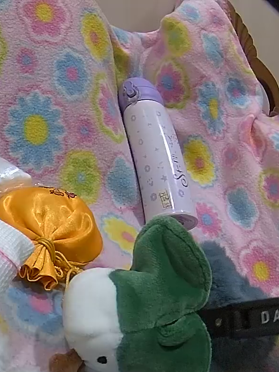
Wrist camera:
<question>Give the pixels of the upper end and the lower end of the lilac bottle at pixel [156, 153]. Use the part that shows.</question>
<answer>[131, 78] and [172, 231]</answer>
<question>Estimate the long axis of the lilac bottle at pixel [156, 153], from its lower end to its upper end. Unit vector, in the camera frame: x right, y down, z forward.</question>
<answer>x=-0.14, y=-0.89, z=0.43</answer>
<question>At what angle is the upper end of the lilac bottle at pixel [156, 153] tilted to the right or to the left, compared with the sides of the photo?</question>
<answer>15° to the left</answer>
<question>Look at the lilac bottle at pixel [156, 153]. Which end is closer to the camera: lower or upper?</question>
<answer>the lower end</answer>
